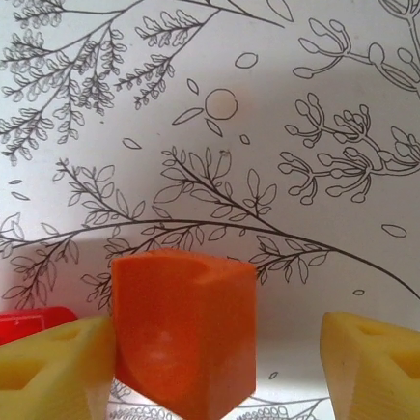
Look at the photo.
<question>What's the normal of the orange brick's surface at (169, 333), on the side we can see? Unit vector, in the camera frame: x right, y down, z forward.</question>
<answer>x=-0.50, y=0.03, z=-0.87</answer>
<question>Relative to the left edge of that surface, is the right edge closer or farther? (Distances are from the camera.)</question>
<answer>Closer.</answer>
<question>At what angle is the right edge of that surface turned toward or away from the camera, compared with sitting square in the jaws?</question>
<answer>Toward the camera by 29°.</answer>
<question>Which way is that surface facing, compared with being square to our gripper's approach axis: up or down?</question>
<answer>Up.</answer>
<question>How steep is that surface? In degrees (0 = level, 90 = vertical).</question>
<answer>24°.</answer>
